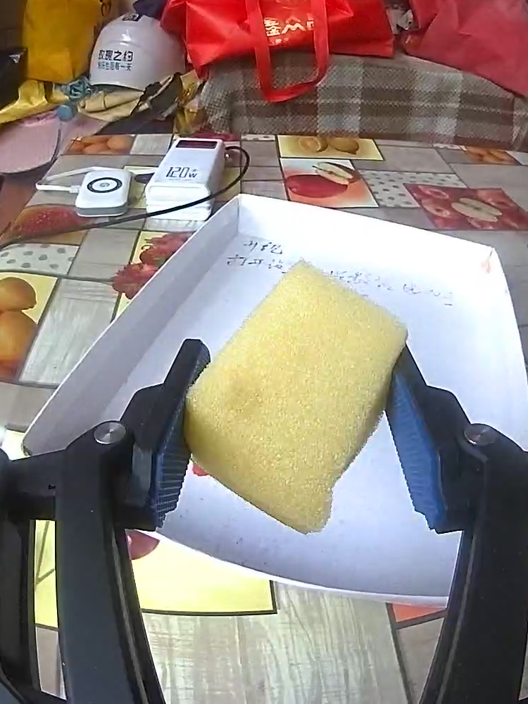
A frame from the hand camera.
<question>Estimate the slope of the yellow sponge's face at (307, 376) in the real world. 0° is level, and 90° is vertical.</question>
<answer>19 degrees</answer>
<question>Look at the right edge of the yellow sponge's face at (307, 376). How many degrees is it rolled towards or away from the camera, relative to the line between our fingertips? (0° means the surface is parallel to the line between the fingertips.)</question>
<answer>7 degrees away from the camera</answer>
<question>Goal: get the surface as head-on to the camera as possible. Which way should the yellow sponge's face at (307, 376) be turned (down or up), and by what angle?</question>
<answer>turn it 21 degrees down</answer>
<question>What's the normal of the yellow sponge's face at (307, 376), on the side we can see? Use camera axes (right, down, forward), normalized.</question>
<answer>x=0.08, y=-0.40, z=-0.91</answer>
